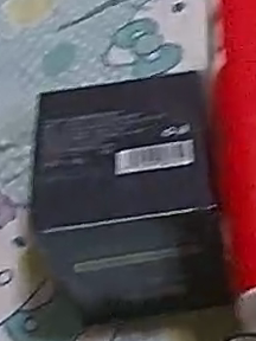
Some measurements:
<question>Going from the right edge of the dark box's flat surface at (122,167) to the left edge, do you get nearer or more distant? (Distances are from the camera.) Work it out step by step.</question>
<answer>Normal (right, down, forward): x=-0.22, y=-0.60, z=-0.77
Result: more distant</answer>
